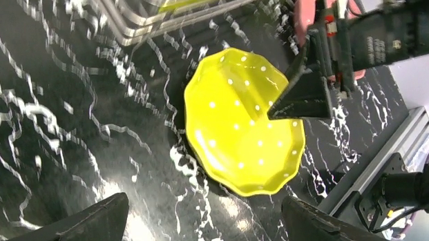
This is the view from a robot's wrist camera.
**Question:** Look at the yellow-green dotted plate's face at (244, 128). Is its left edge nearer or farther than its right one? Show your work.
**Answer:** Normal (right, down, forward): (0.48, -0.25, -0.84)
Result: nearer

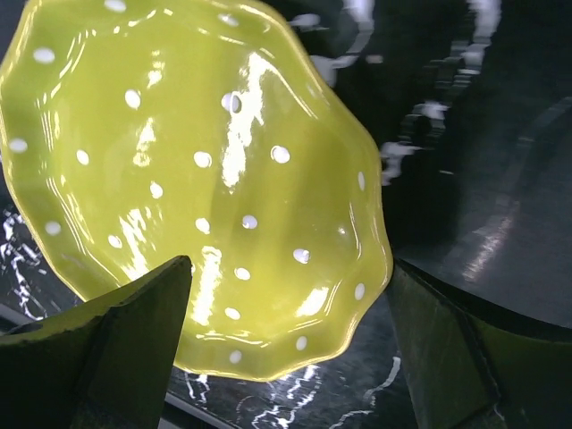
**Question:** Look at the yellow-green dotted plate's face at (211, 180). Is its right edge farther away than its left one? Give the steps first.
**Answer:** Normal (right, down, forward): (-0.30, 0.41, -0.86)
Result: no

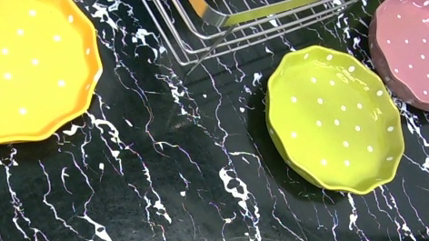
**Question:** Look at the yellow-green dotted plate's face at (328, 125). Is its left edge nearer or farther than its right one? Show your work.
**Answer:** Normal (right, down, forward): (0.42, -0.45, -0.79)
Result: nearer

